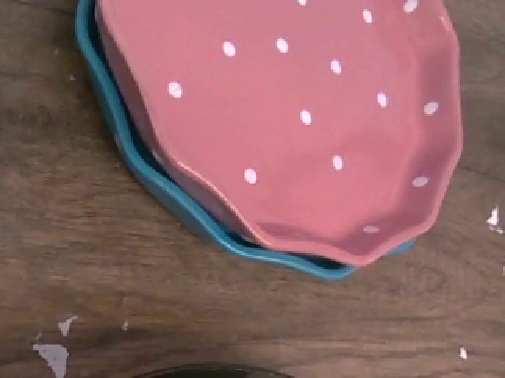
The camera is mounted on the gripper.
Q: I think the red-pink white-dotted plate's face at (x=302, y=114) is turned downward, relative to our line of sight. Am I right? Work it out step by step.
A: Normal (right, down, forward): x=0.61, y=-0.32, z=-0.72
Result: No.
